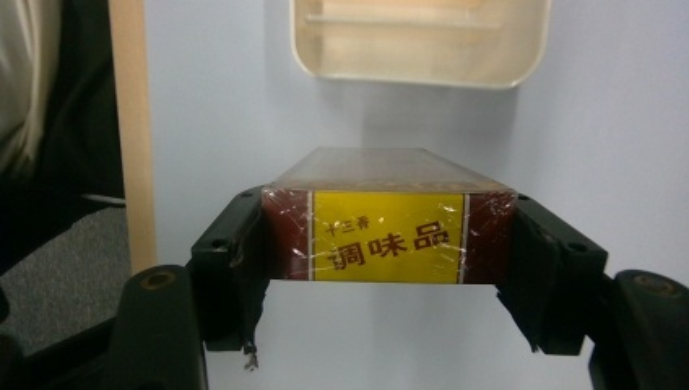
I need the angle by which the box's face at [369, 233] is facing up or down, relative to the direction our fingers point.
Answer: 6 deg up
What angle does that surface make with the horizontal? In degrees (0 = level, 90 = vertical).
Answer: 4 deg
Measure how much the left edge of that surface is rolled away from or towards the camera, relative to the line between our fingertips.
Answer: 2 deg away
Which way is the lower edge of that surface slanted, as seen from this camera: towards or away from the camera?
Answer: away
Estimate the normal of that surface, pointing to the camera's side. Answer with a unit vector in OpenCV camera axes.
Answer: (-0.04, 0.20, -0.98)
